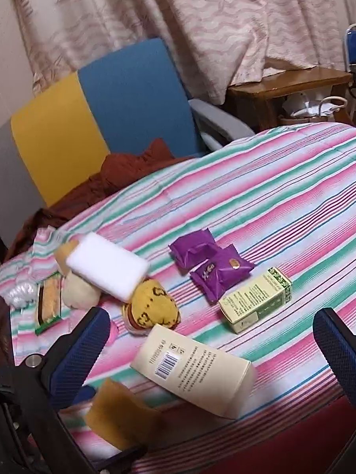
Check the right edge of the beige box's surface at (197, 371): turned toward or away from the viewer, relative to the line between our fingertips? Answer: toward
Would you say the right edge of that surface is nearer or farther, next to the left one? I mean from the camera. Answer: nearer
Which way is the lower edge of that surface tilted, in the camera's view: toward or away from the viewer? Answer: toward
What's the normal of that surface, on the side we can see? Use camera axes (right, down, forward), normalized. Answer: [-0.39, -0.71, -0.58]
